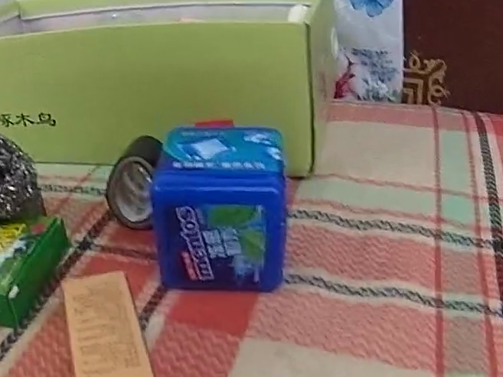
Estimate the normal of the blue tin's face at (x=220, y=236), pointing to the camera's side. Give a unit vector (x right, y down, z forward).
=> [-0.02, 0.50, -0.86]
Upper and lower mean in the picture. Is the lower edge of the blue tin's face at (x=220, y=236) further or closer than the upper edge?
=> further
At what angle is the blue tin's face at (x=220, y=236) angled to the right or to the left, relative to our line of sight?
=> 4° left
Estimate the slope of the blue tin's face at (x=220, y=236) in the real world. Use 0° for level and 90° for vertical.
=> 89°
